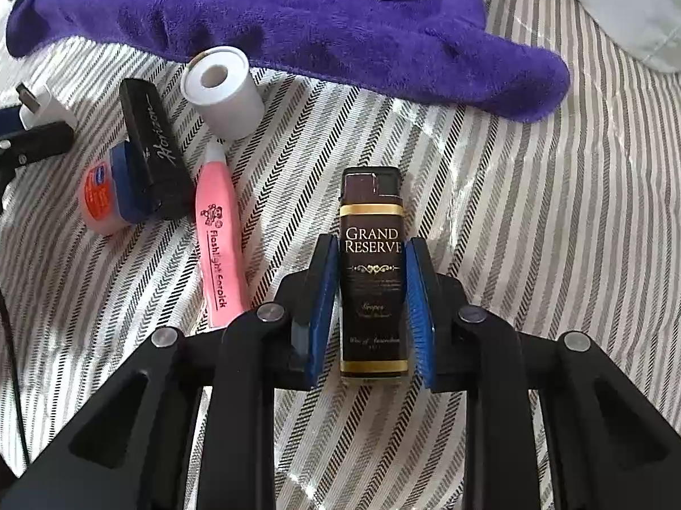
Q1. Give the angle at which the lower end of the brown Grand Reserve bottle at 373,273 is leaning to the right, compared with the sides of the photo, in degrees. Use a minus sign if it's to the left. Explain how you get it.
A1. Ends: lower 374,379; upper 372,167
Result: 1

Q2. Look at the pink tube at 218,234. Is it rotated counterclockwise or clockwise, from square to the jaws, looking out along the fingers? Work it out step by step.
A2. Ends: upper 212,140; lower 232,327
Axis, lower to upper (right, down, forward): [-0.23, -0.95, 0.22]
Fingers: [0.08, -0.51, 0.86]
Result: CCW.

